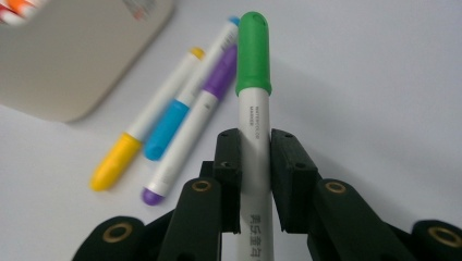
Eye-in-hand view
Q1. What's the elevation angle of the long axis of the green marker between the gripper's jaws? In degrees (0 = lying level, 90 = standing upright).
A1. 2 deg

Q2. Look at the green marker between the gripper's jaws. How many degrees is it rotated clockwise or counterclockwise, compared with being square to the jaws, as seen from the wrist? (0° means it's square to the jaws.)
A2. 0 deg

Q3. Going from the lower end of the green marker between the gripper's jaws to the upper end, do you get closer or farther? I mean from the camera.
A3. farther

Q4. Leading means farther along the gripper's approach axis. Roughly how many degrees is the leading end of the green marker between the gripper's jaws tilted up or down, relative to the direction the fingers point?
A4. up by 54 deg

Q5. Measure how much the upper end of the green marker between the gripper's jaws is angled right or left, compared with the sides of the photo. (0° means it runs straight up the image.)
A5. left by 2 deg

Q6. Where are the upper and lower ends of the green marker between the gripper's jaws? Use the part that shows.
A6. (251, 12) and (258, 260)

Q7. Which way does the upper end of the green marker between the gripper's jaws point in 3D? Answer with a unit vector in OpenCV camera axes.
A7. (0.00, -0.95, 0.31)

